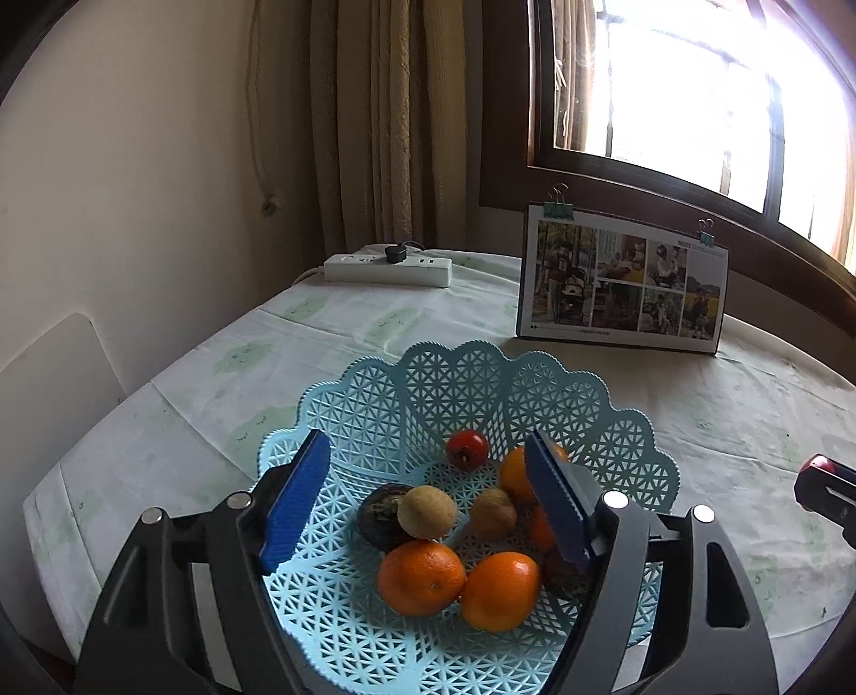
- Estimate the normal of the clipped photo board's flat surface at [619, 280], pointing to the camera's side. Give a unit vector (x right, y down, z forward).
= (-0.10, 0.26, -0.96)
